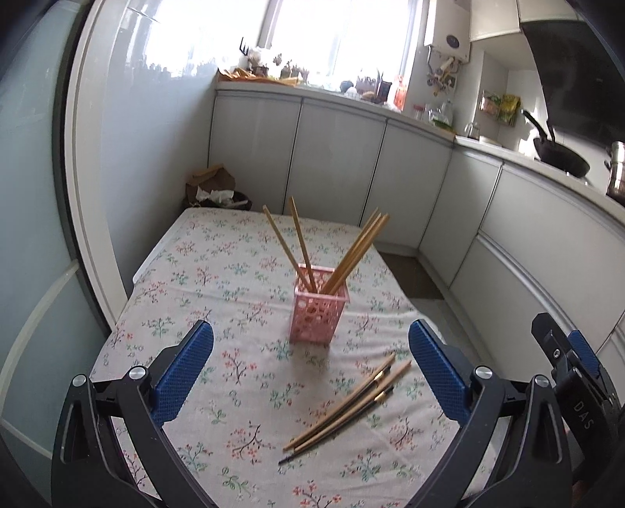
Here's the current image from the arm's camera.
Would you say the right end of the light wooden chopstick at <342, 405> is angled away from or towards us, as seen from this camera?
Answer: Away.
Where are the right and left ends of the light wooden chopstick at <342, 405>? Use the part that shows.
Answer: <395, 353> and <284, 451>
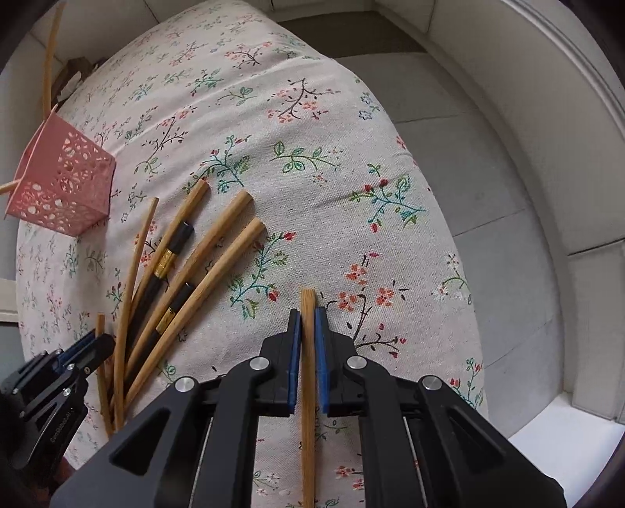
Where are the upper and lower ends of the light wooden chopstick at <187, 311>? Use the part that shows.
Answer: <260, 221> and <125, 405>
